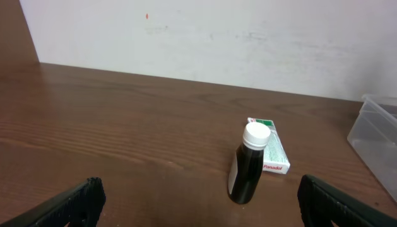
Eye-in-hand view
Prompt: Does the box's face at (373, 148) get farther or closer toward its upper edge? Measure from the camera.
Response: Farther

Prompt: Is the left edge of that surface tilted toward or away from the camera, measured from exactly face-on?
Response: Away from the camera

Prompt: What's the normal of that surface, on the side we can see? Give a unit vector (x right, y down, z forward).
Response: [-0.99, -0.16, 0.05]

